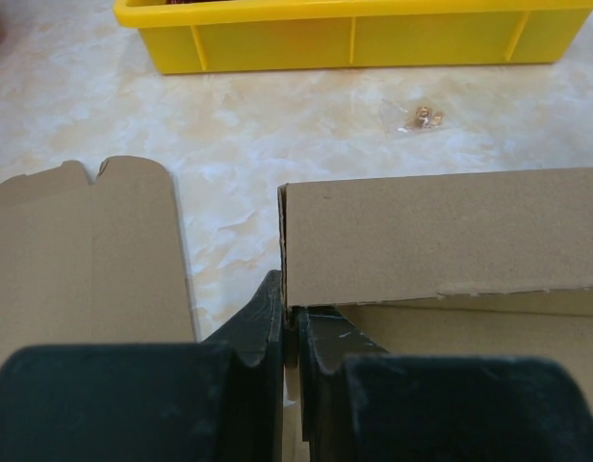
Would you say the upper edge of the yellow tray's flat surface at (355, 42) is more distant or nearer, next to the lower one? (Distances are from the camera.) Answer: nearer
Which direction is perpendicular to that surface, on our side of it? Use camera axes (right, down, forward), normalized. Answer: (-0.03, 0.92, -0.39)
